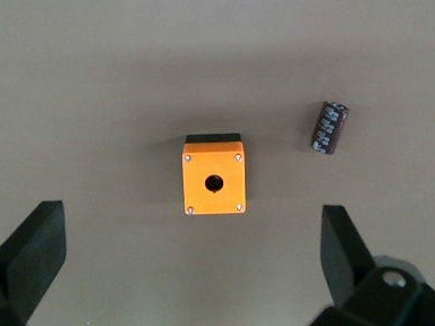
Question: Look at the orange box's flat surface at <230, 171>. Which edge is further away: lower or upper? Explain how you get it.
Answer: Normal (right, down, forward): (0.00, 0.38, -0.92)
Result: The lower edge

